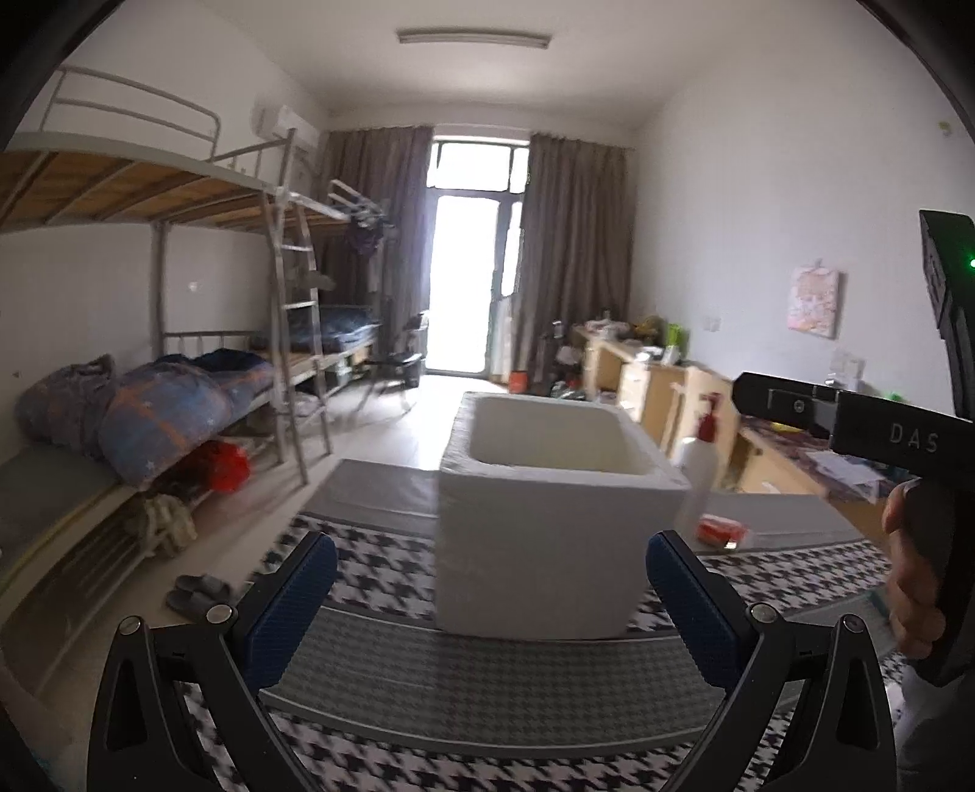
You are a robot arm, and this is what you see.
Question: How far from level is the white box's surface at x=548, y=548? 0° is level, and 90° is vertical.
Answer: 89°.

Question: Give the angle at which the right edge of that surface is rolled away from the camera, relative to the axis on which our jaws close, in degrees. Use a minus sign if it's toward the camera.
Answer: -2

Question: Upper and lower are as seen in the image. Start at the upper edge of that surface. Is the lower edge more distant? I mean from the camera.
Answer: Yes.

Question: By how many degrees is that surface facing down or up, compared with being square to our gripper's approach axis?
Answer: 6° down.

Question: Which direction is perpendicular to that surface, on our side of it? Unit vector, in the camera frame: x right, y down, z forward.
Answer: x=-0.02, y=0.30, z=-0.95

